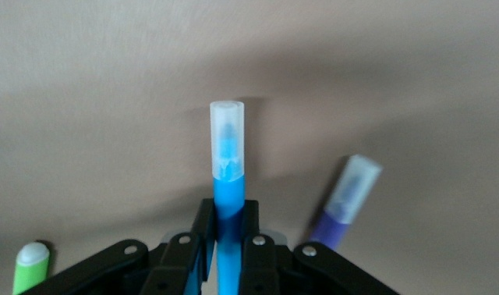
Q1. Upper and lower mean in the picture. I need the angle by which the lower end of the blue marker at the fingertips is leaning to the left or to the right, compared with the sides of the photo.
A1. 0°

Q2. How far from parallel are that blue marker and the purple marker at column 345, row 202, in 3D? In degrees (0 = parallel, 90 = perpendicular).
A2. 23°

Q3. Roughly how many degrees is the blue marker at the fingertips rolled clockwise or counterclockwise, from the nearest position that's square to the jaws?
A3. Clockwise by 2°

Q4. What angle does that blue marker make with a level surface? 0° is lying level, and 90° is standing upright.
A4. 7°

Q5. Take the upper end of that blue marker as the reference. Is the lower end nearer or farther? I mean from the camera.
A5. Farther

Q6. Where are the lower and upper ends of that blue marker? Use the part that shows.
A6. column 227, row 294 and column 229, row 101

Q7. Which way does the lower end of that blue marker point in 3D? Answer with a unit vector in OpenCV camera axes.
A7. (-0.02, 0.97, 0.23)

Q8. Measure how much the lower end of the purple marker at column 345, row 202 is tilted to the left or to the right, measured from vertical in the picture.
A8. To the left by 27°

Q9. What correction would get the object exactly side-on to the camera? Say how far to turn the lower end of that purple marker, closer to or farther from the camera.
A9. Turn it closer to the camera by 16°

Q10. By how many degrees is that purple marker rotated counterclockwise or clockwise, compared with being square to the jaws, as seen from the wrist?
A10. Clockwise by 24°

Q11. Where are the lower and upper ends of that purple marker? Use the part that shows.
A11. column 322, row 247 and column 367, row 158

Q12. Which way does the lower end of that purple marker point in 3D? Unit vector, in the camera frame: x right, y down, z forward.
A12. (-0.40, 0.88, 0.25)

